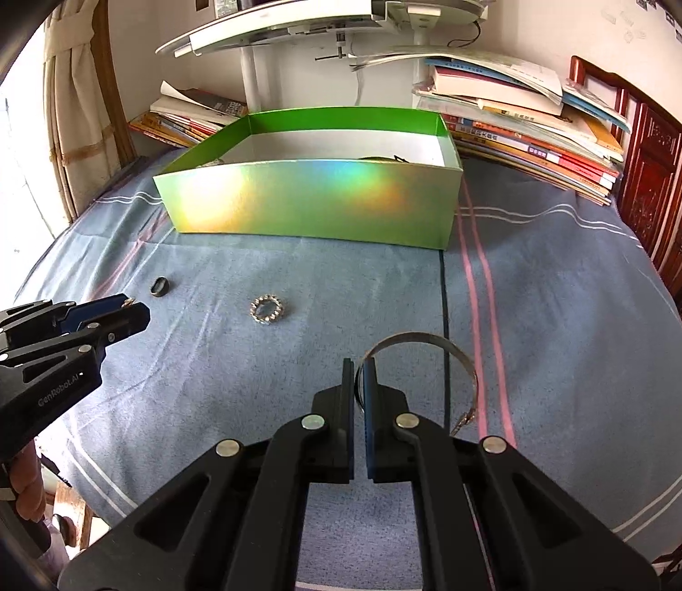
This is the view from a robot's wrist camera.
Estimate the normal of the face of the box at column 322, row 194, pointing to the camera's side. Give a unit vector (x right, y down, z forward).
(-0.20, 0.76, -0.61)
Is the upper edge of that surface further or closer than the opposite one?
closer
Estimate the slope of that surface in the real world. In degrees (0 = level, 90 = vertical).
89°
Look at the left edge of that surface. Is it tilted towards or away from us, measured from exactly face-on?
away
